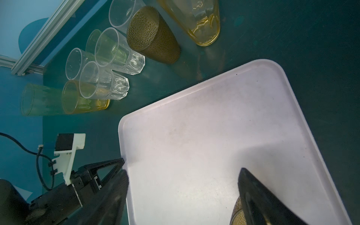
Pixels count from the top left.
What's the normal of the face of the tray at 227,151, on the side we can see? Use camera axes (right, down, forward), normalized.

(-0.43, -0.07, -0.90)

